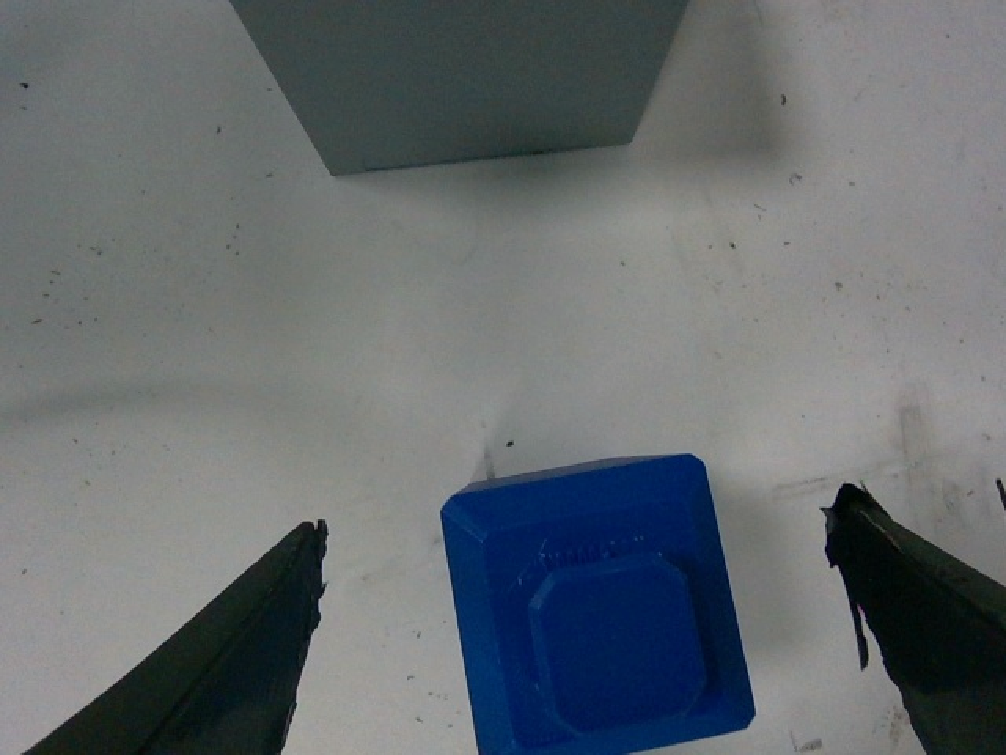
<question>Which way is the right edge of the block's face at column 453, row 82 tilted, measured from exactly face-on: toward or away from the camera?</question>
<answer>Away from the camera</answer>
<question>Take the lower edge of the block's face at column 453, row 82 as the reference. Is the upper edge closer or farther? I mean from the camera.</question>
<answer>Closer</answer>
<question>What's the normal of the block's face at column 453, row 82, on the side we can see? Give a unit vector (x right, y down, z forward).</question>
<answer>[0.14, 0.98, -0.14]</answer>
